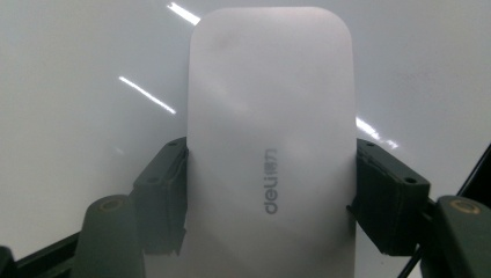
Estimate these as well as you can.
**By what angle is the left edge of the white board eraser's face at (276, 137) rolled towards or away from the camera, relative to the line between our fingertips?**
2 deg away from the camera.

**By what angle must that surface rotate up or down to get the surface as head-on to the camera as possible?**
Turn it 6 deg down.

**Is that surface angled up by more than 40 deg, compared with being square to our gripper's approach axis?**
No.

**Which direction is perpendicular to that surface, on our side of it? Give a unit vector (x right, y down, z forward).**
(-0.03, -0.10, -0.99)

